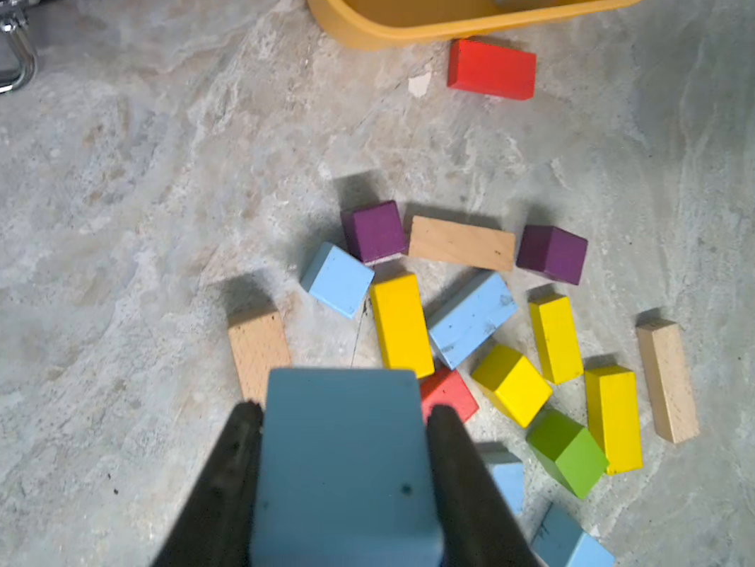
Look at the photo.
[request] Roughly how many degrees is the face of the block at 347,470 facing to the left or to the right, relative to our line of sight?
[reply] 5 deg to the right
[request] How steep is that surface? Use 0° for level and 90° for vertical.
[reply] 48 deg
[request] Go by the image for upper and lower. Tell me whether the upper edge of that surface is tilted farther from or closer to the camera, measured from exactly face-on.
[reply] farther from the camera
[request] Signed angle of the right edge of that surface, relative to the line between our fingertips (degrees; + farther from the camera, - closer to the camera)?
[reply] 4
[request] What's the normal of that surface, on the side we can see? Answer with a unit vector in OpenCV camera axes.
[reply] [0.12, -0.62, -0.78]
